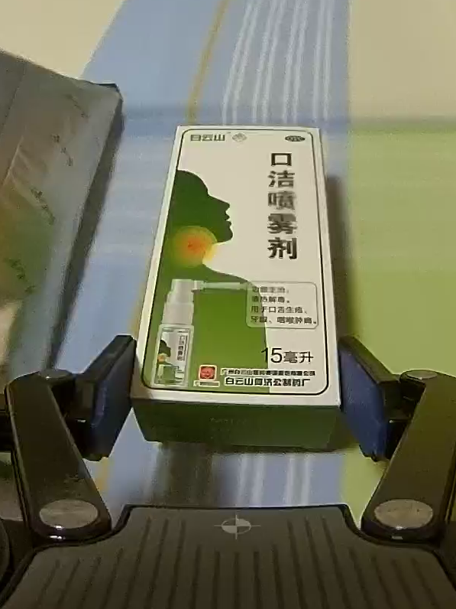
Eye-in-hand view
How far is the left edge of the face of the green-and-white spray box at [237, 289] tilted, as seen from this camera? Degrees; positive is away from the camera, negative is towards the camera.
4
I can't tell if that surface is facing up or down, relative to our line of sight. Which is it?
Up
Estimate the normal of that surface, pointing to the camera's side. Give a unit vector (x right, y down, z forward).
(-0.08, -0.51, -0.86)
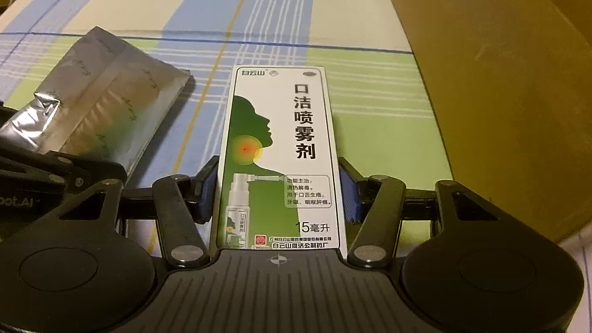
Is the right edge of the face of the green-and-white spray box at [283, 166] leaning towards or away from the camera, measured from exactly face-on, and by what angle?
Away from the camera by 2 deg
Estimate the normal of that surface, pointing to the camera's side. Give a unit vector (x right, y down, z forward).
(0.06, -0.51, -0.86)
